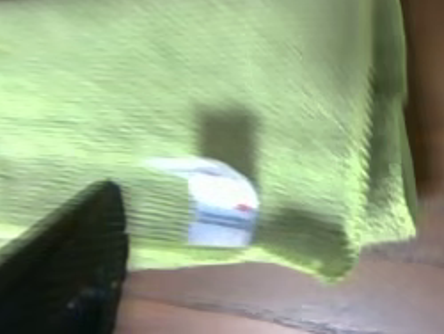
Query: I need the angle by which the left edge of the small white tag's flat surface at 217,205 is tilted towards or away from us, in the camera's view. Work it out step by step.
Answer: Normal (right, down, forward): (-0.48, 0.18, -0.86)
Result: away by 30°
